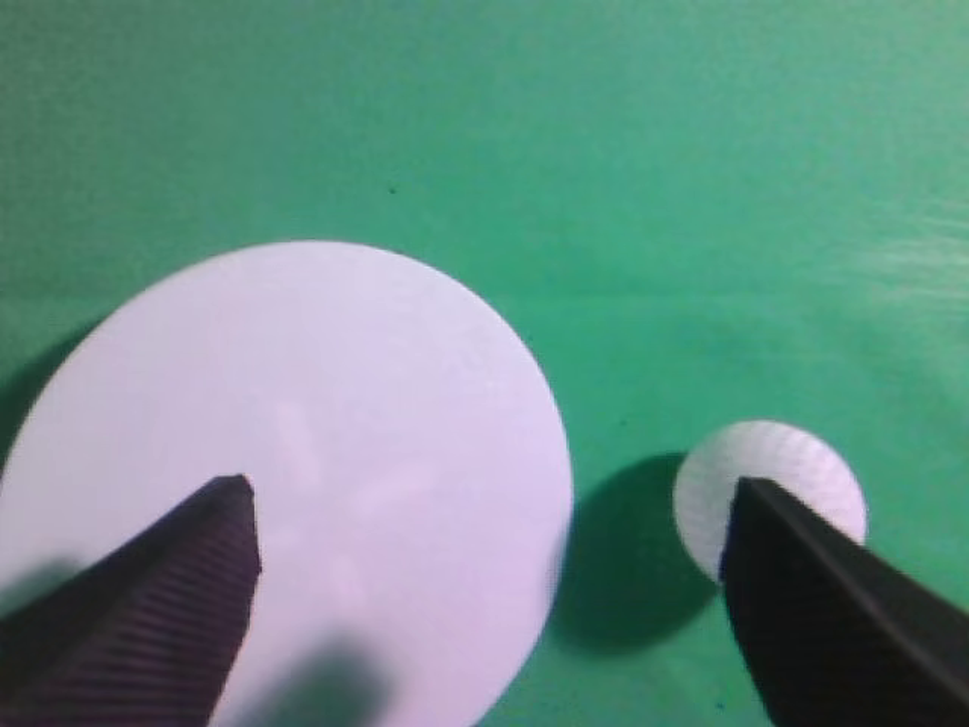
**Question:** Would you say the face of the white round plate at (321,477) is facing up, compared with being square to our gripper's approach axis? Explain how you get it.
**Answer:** Normal (right, down, forward): x=0.31, y=-0.01, z=-0.95
Fingers: x=0.01, y=-0.39, z=0.92
Result: Yes.

